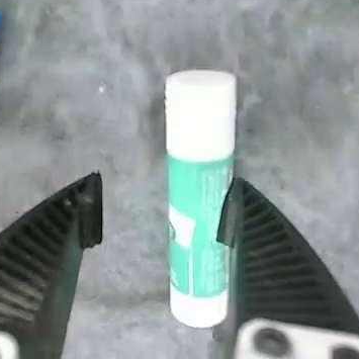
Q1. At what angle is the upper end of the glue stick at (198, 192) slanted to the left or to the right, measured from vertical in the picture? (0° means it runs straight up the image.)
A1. Right by 1°

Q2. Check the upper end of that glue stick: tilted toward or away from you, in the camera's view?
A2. Toward

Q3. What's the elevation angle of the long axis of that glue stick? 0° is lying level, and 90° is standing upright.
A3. 2°

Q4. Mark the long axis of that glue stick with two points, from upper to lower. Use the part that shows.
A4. (201, 70) and (195, 327)

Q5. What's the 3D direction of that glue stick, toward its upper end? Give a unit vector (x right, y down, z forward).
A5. (0.02, -0.92, -0.40)

